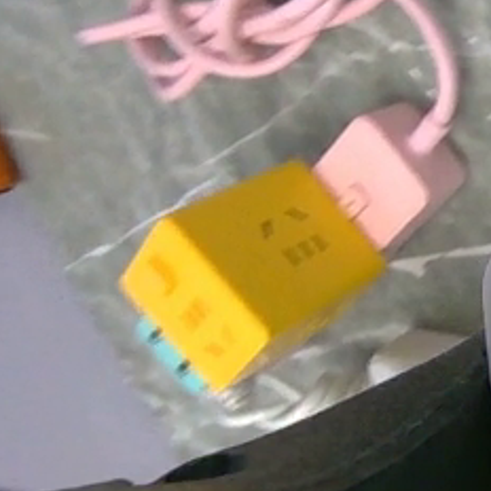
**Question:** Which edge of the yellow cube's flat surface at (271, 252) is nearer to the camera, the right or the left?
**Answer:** left

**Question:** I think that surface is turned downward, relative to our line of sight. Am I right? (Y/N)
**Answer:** N

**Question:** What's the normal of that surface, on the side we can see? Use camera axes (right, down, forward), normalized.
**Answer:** [0.28, -0.42, -0.86]

